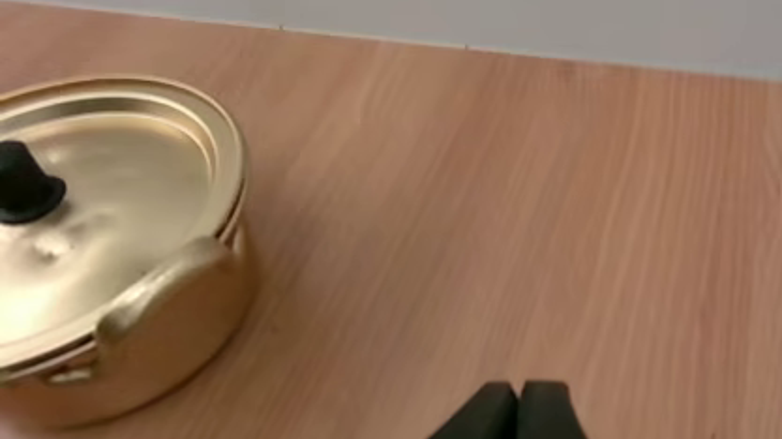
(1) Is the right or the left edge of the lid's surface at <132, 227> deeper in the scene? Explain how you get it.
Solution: Normal (right, down, forward): [-0.15, -0.68, -0.71]
Result: the left edge
